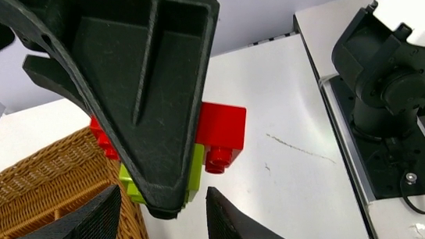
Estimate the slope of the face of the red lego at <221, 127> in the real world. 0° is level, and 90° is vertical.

33 degrees

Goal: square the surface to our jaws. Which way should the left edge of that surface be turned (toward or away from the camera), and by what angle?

0 degrees

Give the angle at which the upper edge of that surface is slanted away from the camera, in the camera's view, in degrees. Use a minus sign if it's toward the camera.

16

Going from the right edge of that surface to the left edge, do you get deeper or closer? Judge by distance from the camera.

closer

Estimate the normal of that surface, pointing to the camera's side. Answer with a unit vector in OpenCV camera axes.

(0.12, -0.29, -0.95)

